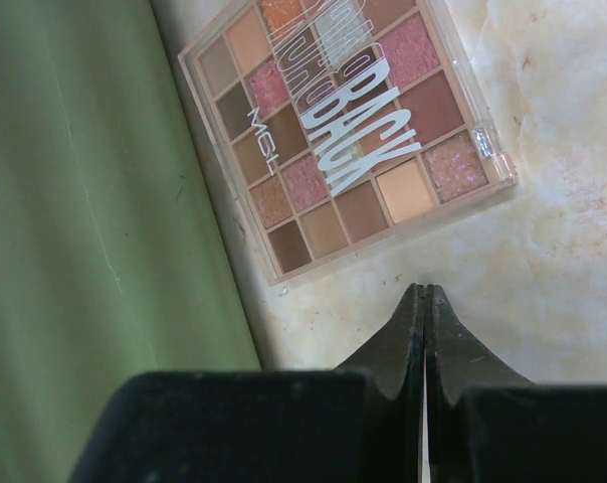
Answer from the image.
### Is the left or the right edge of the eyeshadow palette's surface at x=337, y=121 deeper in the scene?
Left.

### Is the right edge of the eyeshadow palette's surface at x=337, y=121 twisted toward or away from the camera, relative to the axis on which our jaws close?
Toward.

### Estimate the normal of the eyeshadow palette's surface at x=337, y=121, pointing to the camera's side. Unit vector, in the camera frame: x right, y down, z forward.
(-0.67, 0.18, -0.72)

